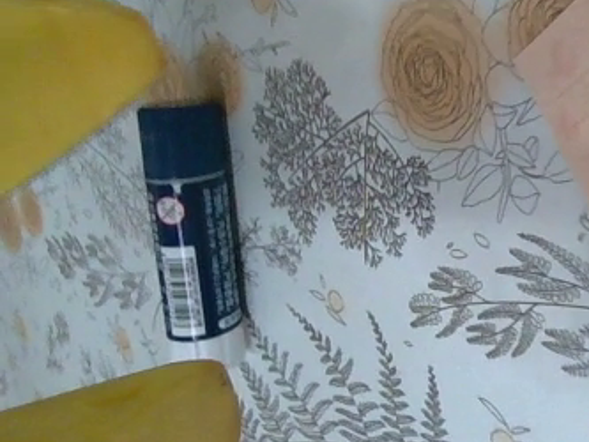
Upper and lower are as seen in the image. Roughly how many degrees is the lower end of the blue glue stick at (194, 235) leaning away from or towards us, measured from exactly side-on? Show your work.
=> Ends: lower (215, 369); upper (175, 103)
Axis, upper to lower (right, down, forward): (0.13, 0.96, 0.26)
Result: 16° away
